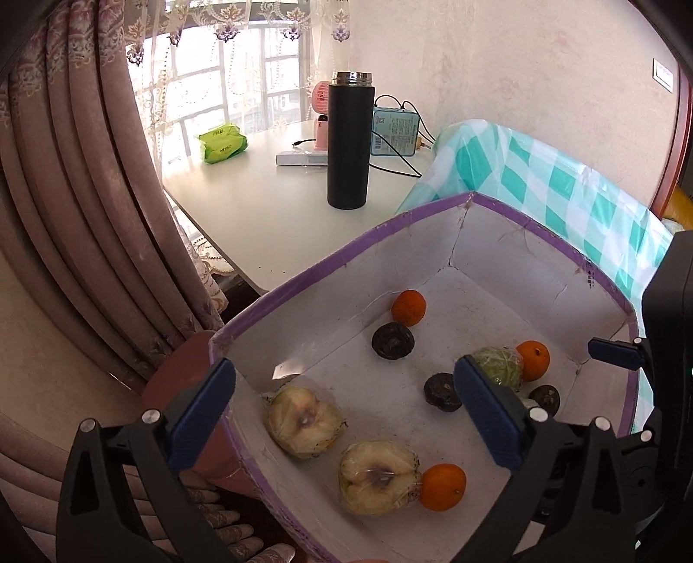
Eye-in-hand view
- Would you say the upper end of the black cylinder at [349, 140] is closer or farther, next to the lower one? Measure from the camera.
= closer
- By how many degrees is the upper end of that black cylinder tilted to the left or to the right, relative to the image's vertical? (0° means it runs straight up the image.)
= right by 1 deg
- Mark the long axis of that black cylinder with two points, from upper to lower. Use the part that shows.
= [350, 72] and [347, 209]
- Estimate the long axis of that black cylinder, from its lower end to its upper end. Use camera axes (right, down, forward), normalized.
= x=0.02, y=-0.70, z=-0.72
